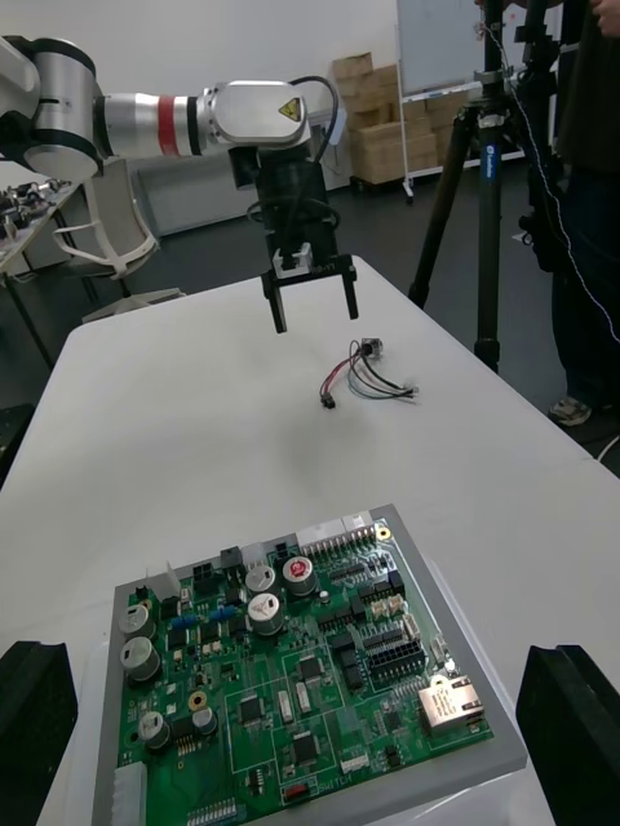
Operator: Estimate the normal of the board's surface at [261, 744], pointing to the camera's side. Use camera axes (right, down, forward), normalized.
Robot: [-0.19, -0.80, -0.57]
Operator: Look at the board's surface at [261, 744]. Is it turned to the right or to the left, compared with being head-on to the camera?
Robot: Left
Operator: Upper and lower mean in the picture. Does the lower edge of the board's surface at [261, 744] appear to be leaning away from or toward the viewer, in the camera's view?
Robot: Toward
